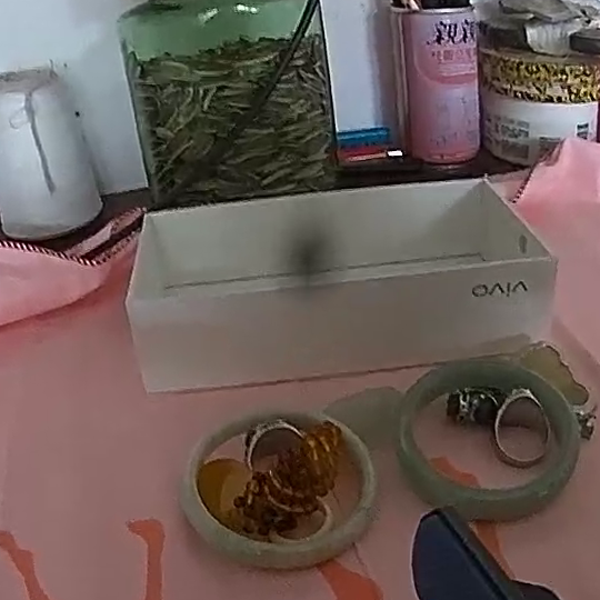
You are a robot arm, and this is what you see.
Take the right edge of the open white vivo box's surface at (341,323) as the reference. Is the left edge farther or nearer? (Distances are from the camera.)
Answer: Nearer.
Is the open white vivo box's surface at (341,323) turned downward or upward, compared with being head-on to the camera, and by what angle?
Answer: Downward by 29°.
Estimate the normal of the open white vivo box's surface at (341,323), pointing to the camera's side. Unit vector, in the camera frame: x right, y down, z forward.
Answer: [0.10, 0.45, -0.89]
